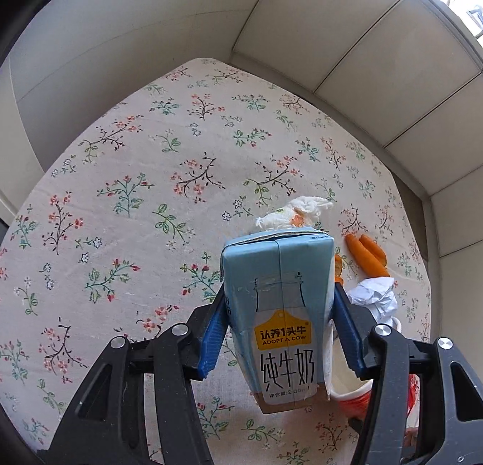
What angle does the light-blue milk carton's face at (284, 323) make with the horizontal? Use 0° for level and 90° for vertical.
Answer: 37°
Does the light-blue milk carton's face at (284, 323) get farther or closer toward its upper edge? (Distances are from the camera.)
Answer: Closer
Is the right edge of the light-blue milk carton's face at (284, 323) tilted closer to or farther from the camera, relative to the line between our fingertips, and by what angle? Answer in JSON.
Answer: {"direction": "farther", "degrees": 7}
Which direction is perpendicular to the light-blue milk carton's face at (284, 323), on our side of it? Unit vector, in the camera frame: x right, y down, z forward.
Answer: x=-0.06, y=0.17, z=-0.98
